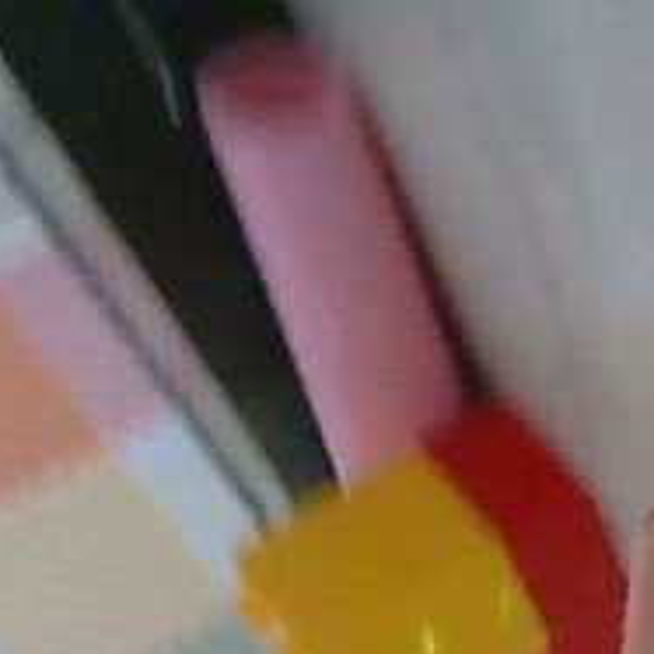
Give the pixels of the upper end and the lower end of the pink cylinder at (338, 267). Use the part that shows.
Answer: (250, 37) and (413, 467)
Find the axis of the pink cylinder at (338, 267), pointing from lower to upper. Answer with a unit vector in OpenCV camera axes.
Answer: [-0.25, -0.77, -0.59]
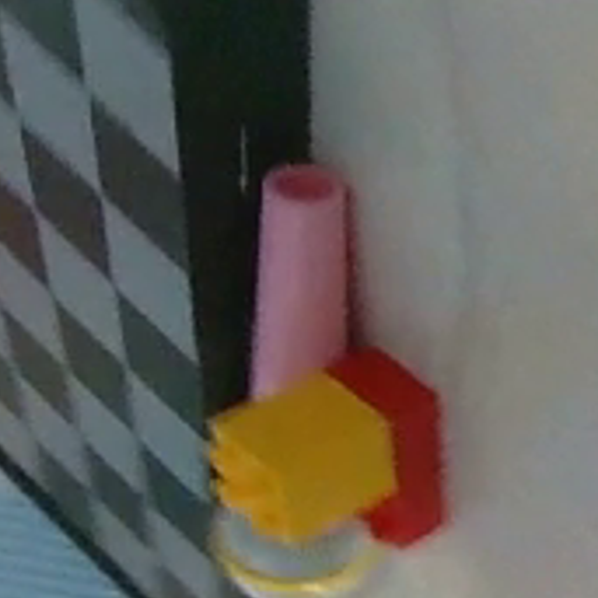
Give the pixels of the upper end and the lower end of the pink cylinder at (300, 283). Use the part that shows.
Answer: (310, 165) and (291, 401)
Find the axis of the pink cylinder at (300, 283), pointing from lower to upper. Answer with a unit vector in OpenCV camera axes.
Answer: [0.08, -0.81, -0.58]
